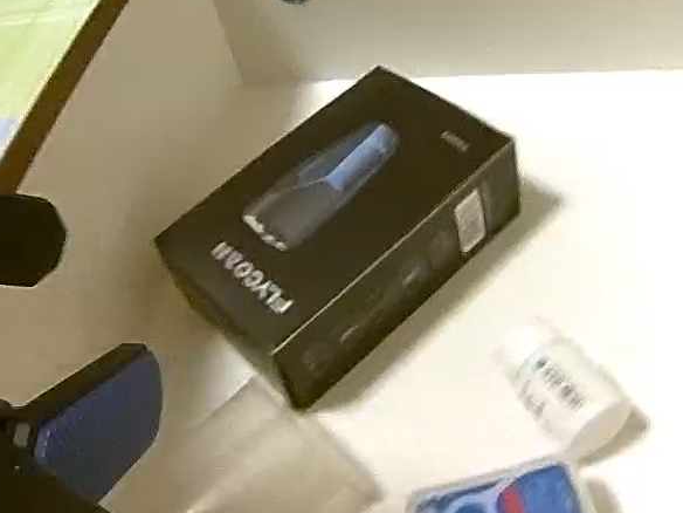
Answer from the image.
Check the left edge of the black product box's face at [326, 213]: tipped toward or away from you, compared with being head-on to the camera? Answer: away
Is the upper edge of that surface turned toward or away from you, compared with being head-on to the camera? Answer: away
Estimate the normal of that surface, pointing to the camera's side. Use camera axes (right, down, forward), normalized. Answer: x=-0.23, y=-0.58, z=-0.78
